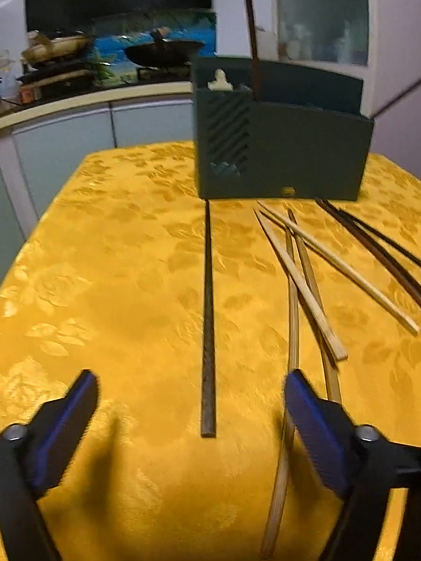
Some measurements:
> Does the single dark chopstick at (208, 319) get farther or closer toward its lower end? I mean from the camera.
Closer.
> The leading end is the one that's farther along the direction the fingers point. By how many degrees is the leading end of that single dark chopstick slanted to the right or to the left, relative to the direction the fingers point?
3° right.
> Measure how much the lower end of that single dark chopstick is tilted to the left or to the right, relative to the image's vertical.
0°.
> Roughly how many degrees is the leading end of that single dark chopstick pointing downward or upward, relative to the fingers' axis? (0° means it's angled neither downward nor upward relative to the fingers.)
29° up.
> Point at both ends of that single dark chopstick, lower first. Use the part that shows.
(208, 438) and (206, 200)
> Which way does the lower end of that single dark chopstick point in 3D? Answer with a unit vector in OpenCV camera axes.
(0.01, 0.66, -0.76)
